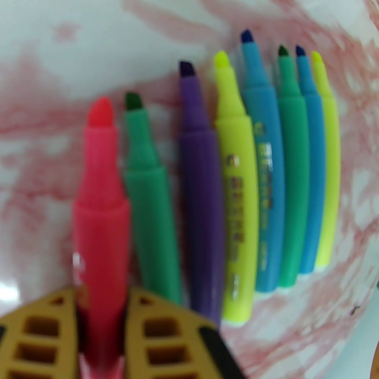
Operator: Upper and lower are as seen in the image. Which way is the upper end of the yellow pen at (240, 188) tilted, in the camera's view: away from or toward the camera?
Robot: Toward the camera
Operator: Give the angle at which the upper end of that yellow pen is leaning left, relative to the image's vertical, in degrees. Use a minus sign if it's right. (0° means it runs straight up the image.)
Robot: 4
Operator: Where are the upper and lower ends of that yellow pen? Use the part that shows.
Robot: (217, 52) and (238, 323)
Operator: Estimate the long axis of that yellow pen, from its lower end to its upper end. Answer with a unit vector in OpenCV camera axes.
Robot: x=-0.12, y=-0.97, z=-0.19
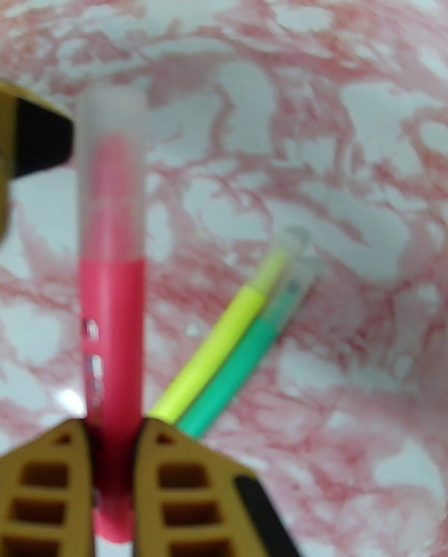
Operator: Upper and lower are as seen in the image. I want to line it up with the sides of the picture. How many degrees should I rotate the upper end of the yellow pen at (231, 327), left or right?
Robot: Turn it left by 36°
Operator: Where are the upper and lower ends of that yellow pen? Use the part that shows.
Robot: (297, 226) and (157, 421)
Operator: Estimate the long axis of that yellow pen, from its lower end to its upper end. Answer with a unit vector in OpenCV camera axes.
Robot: x=0.57, y=-0.81, z=0.11
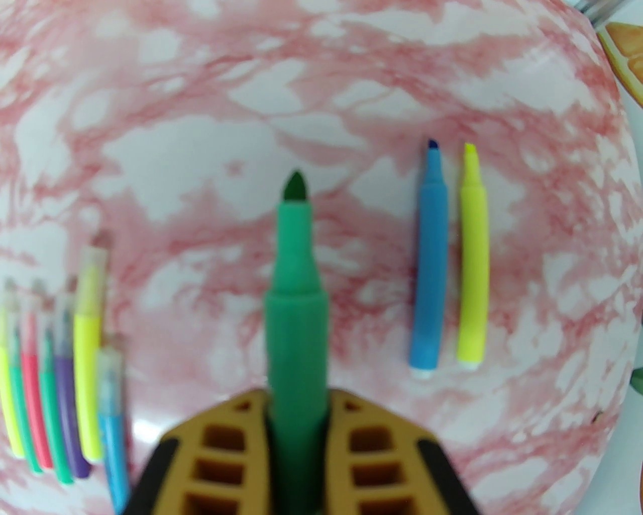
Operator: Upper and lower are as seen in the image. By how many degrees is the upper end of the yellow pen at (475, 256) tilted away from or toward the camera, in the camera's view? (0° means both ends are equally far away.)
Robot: Away from the camera by 4°
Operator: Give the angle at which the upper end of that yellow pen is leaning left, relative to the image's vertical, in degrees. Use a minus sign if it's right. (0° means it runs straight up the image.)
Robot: 0
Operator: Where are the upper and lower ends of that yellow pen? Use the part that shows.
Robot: (468, 143) and (468, 369)
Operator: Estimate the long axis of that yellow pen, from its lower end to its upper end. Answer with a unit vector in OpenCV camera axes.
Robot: x=0.03, y=-1.00, z=0.05
